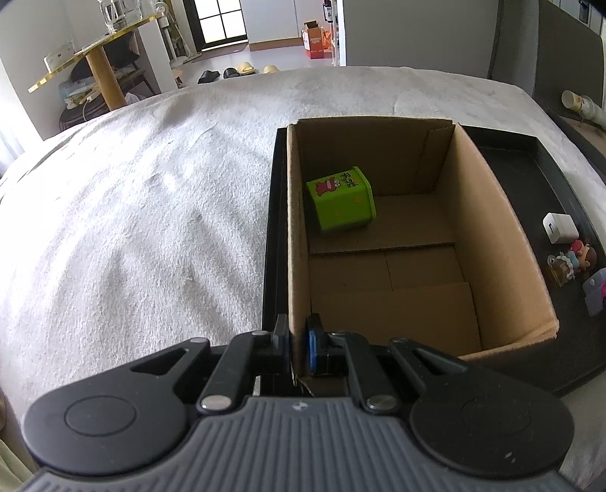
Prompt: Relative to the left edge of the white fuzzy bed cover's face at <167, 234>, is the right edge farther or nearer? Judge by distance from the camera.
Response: nearer

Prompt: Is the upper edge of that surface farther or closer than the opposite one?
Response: farther

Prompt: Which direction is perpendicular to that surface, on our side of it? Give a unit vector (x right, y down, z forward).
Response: [-0.11, -0.60, -0.80]

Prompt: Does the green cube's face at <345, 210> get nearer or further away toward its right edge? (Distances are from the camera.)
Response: further away

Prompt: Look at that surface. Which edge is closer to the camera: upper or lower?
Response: upper

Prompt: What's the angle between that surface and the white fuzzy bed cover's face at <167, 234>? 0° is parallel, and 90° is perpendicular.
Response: 65°

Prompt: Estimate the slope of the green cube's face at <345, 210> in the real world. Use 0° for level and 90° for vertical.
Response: 64°

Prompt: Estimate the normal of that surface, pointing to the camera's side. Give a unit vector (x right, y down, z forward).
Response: [0.11, 0.45, -0.89]

